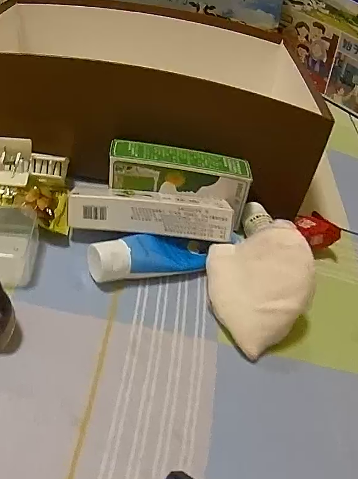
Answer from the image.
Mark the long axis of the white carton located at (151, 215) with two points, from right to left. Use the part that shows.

(234, 225) and (67, 208)

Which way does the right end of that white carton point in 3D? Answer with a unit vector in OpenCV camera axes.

x=0.99, y=0.10, z=0.09

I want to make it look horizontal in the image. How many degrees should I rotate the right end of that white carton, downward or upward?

turn it 6 deg upward

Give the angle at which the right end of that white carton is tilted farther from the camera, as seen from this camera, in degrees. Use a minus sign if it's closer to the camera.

2

